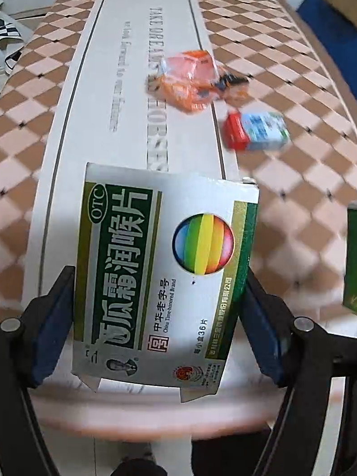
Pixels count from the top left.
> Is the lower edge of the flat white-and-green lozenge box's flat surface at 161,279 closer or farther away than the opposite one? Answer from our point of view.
Farther away.
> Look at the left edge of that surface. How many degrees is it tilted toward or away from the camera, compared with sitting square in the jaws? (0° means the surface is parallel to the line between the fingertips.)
Away from the camera by 4 deg.
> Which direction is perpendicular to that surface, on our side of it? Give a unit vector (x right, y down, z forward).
[0.03, 0.17, -0.99]
